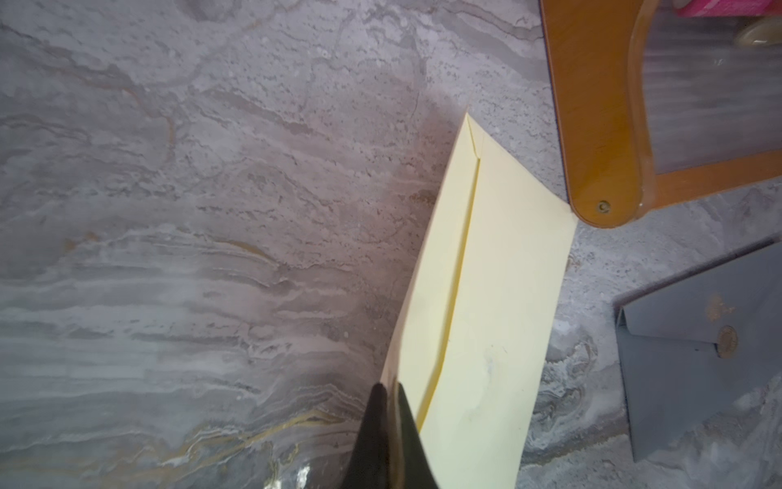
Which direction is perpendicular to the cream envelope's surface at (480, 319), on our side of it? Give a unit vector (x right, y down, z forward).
[0.33, 0.02, -0.94]
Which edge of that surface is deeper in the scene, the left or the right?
Right.
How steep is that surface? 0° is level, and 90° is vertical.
2°.
